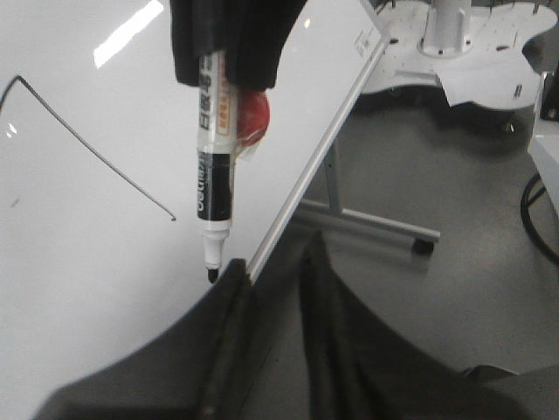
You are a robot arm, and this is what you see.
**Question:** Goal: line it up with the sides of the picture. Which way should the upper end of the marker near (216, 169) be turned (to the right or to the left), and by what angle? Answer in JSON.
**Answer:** {"turn": "left", "degrees": 1}

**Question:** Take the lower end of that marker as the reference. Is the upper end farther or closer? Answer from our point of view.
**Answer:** Closer

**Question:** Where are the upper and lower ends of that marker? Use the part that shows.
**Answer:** (219, 51) and (213, 283)

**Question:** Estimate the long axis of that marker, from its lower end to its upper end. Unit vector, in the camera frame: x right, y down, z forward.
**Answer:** x=0.08, y=-0.91, z=-0.40

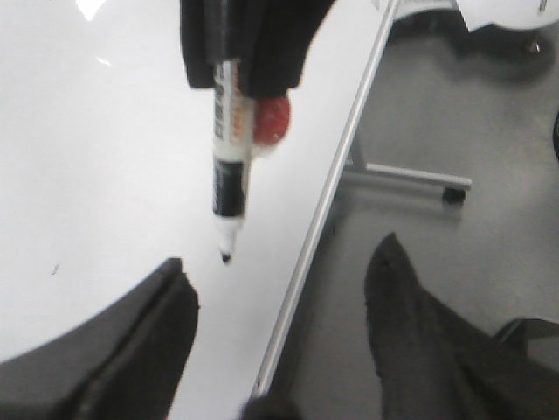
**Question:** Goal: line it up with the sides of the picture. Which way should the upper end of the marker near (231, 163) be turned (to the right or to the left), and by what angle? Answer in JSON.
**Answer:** {"turn": "left", "degrees": 2}

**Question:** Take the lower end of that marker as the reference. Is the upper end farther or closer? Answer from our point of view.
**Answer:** Closer

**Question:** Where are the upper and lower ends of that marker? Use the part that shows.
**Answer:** (234, 59) and (228, 262)

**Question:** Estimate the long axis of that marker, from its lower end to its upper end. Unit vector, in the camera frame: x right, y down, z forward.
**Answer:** x=0.09, y=-0.76, z=-0.64

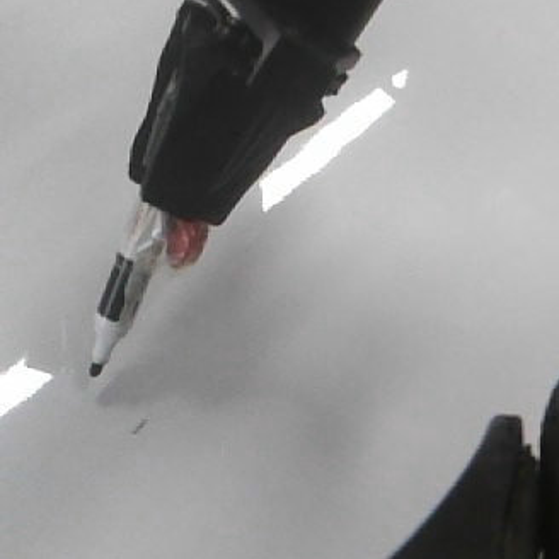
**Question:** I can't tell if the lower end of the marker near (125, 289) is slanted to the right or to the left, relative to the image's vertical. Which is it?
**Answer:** Left

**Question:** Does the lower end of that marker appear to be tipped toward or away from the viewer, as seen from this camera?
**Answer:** Away

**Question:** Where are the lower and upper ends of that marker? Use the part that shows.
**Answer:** (92, 376) and (157, 206)

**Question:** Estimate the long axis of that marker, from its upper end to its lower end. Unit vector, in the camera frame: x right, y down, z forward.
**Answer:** x=-0.35, y=0.78, z=0.53

